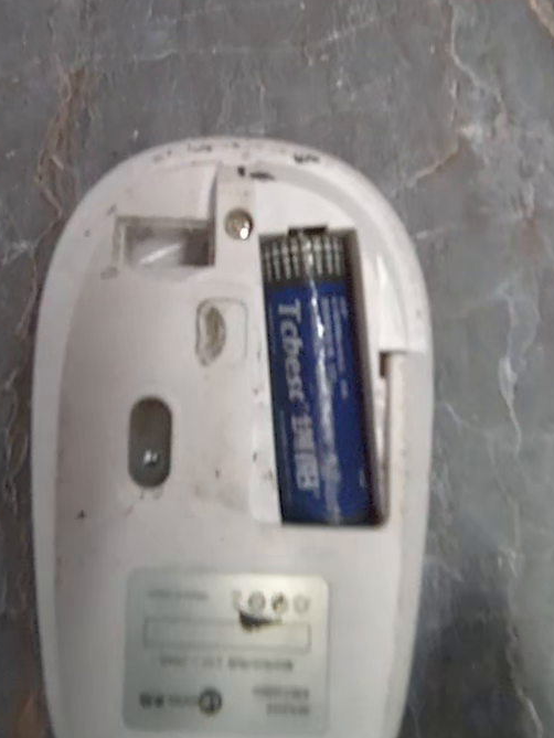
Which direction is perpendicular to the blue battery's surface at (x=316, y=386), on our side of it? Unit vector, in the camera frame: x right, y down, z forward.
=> (0.14, -0.11, -0.98)
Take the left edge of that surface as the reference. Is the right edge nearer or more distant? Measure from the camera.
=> more distant
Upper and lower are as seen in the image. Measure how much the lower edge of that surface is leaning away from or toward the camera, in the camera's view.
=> 5° toward
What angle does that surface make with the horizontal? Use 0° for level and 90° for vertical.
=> 13°
